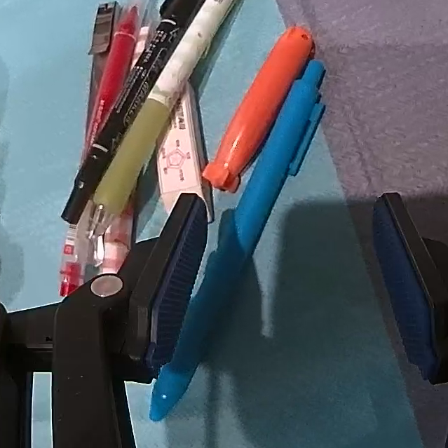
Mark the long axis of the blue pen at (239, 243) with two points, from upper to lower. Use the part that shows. (321, 62) and (155, 421)
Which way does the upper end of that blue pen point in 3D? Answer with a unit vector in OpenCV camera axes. [0.42, -0.91, 0.03]
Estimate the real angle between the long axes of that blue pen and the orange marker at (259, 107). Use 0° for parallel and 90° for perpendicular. 5 deg
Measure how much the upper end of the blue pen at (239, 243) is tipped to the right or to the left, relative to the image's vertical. 25 deg right
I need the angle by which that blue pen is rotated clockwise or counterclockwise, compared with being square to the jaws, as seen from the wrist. 28 deg CW
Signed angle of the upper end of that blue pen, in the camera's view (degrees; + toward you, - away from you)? 0
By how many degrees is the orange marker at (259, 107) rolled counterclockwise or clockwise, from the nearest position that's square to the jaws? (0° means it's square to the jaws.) 31 deg CW
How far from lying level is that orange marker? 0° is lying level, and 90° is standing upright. 3 deg
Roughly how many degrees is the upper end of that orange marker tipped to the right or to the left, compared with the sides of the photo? 29 deg right
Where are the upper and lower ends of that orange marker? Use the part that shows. (303, 27) and (216, 187)
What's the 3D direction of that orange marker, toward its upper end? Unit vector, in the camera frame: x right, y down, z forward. [0.47, -0.88, -0.04]
